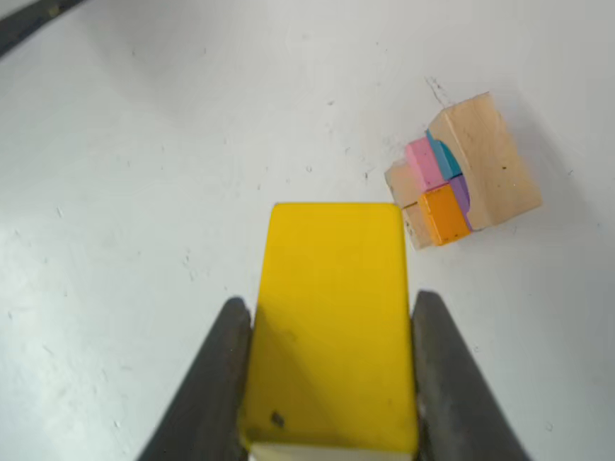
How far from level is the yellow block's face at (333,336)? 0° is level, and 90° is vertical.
28°
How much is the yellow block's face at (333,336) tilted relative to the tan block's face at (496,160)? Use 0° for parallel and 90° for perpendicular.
33°
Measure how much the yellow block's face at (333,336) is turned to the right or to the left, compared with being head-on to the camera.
to the left by 4°
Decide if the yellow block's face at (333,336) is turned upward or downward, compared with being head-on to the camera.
upward
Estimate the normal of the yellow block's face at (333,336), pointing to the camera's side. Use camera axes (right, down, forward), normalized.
x=-0.11, y=-0.49, z=-0.86
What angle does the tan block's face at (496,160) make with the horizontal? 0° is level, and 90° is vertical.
6°
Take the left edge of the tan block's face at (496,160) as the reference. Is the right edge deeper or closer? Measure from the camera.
deeper
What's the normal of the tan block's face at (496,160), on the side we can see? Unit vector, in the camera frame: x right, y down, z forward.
x=0.18, y=-0.02, z=-0.98
